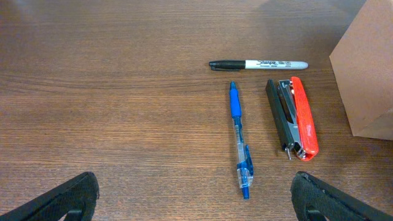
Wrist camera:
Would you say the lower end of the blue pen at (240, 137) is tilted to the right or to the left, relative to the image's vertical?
Right
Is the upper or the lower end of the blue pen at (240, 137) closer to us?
Lower
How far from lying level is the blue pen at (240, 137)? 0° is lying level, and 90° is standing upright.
1 degree
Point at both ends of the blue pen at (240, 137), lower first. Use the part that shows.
(249, 199) and (231, 81)
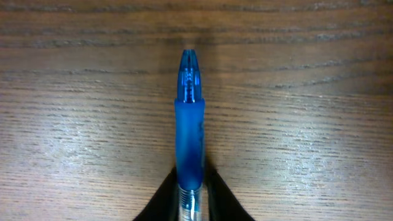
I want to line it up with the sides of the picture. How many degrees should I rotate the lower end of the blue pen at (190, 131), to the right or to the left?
Turn it 1 degree left
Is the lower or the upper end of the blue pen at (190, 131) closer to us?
Upper
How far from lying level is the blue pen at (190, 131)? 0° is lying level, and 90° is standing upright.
6 degrees
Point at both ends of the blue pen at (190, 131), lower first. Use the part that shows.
(191, 220) and (188, 50)
